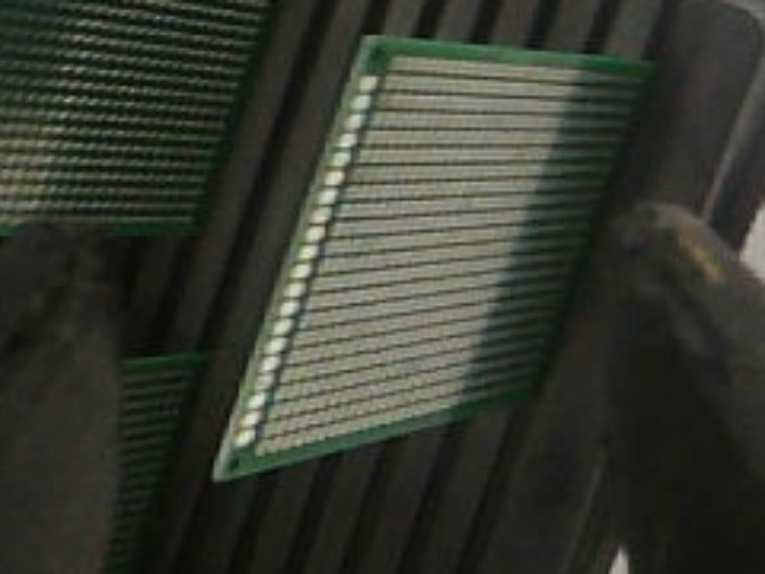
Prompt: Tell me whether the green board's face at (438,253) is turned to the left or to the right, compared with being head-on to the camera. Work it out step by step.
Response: Normal (right, down, forward): x=0.75, y=0.42, z=-0.50
Result: to the right

